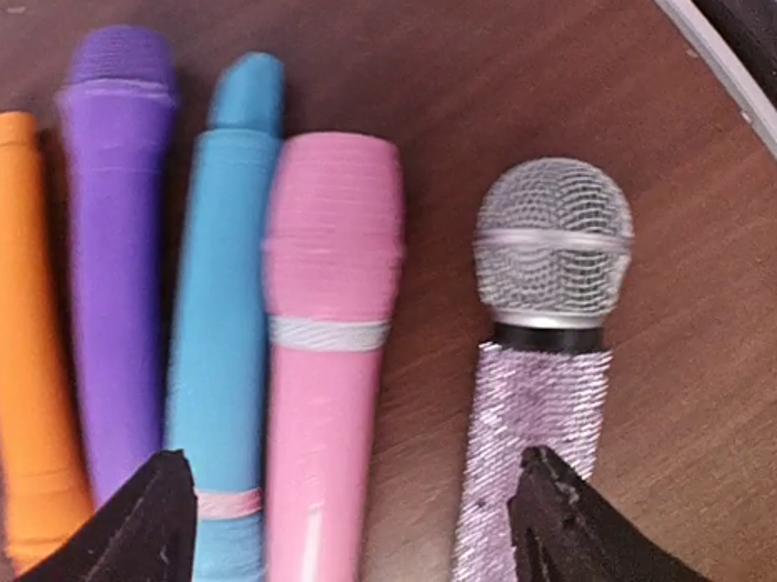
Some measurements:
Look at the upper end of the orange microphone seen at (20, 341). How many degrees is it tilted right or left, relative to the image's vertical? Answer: left by 6°
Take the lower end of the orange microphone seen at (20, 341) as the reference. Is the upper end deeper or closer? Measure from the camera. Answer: deeper
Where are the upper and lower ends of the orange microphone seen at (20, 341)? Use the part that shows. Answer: (13, 112) and (62, 567)
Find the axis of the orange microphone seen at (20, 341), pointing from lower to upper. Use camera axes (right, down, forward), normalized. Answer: x=-0.25, y=-0.96, z=0.15
